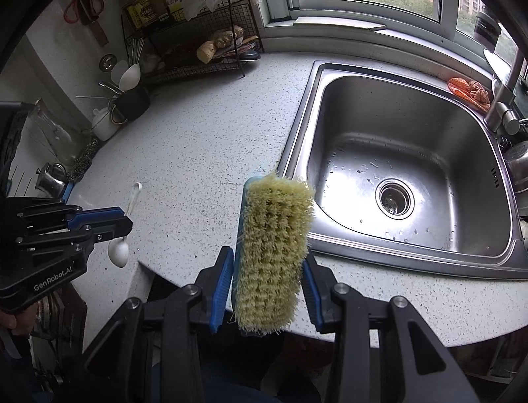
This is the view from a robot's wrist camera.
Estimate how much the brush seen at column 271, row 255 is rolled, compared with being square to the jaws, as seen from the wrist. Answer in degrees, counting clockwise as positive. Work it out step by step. Ends: upper column 282, row 173; lower column 259, row 335
Axis, lower to upper (right, down, forward): [0.13, -0.99, 0.03]
Fingers: [0.00, -0.27, 0.96]
Result: 8
